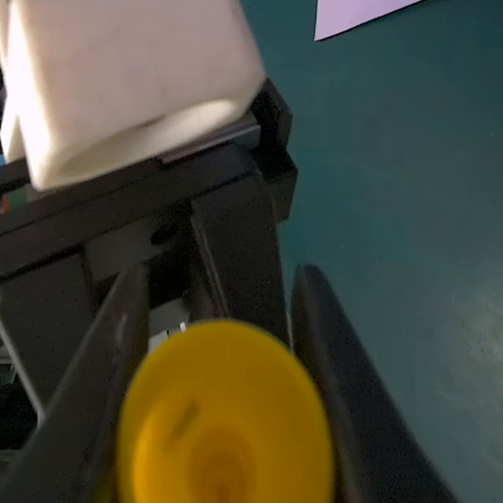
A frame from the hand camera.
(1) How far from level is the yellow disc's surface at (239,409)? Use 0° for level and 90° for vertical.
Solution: 59 degrees.
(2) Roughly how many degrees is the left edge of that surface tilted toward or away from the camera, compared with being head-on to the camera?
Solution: 0 degrees.
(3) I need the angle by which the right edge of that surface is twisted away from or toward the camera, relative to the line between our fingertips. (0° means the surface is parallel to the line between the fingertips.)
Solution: 3 degrees toward the camera.
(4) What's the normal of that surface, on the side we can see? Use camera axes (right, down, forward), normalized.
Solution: (0.03, 0.01, -1.00)
